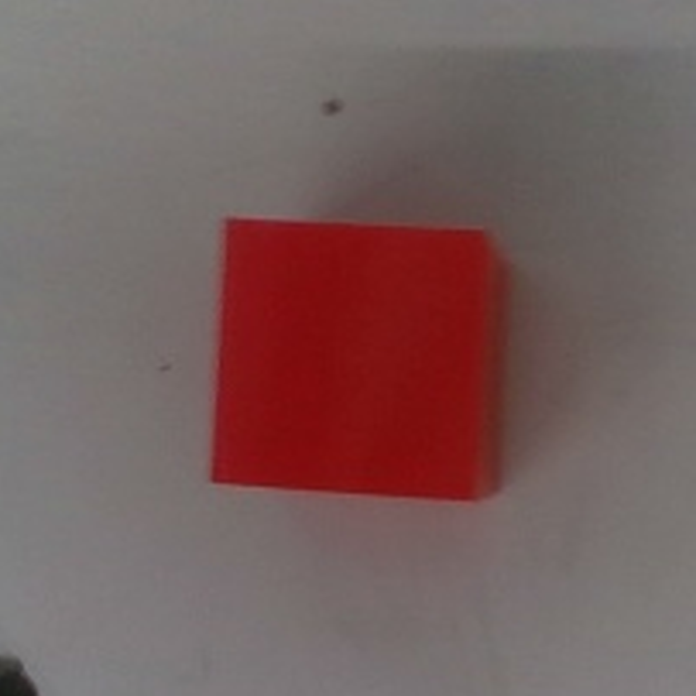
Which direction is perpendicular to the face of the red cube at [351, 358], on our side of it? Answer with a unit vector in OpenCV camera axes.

[-0.16, -0.04, -0.99]

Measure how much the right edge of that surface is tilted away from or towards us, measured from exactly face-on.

towards by 9 degrees

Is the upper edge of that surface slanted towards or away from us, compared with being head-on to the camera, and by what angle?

away by 2 degrees

